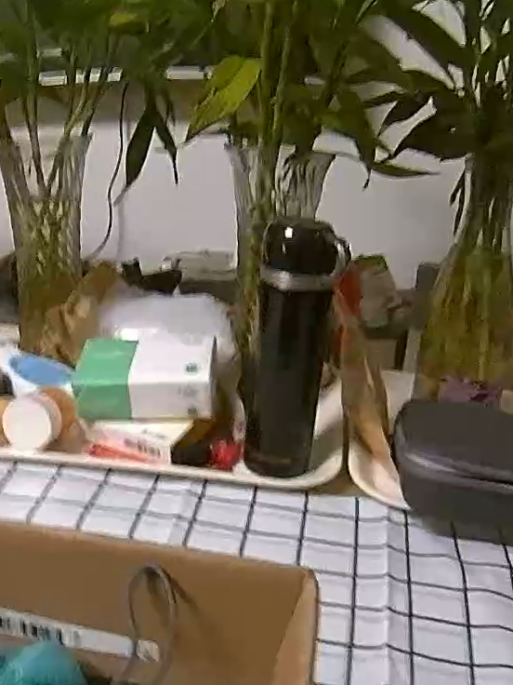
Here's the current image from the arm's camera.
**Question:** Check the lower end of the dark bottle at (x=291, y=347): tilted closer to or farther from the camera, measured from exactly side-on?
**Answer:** Farther.

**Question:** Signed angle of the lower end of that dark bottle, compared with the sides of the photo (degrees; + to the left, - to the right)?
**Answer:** 7

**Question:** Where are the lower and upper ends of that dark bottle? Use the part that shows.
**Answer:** (x=273, y=476) and (x=306, y=219)

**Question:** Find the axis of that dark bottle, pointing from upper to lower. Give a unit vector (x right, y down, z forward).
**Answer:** x=-0.10, y=0.92, z=0.38

